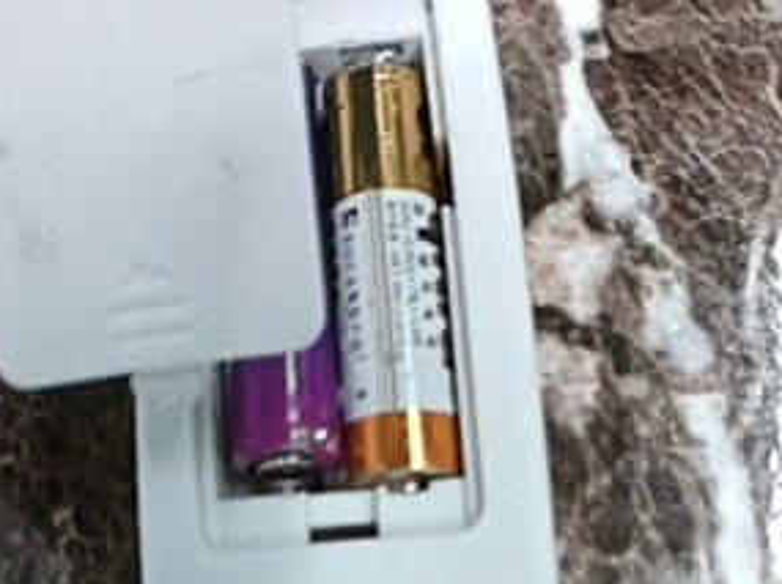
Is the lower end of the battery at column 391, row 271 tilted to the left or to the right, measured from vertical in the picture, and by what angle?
3 degrees to the right.
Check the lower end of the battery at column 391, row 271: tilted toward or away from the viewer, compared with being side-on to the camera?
Toward the viewer.
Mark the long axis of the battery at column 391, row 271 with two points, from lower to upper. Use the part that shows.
column 404, row 489 and column 377, row 53
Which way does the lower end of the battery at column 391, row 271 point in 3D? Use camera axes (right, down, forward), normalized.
(0.05, 0.91, -0.42)
